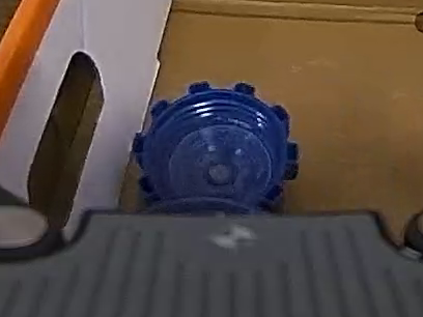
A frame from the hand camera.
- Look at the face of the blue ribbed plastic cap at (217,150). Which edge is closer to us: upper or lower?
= lower
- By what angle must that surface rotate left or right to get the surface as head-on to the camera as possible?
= turn it 3° right
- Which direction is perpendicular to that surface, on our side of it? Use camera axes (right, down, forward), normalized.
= [-0.04, -0.57, -0.82]
